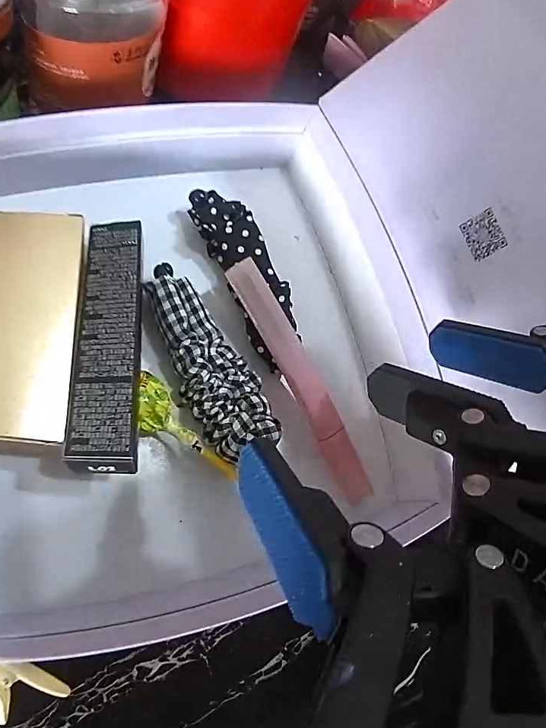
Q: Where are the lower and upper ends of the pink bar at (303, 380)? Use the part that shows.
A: (362, 501) and (235, 262)
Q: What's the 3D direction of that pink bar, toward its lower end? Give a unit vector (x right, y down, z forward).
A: (0.49, 0.86, 0.13)
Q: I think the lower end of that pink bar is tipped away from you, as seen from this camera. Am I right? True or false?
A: True.
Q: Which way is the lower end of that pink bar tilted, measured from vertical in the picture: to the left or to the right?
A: Right.
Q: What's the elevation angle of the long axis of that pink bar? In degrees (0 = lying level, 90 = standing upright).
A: 7 deg.
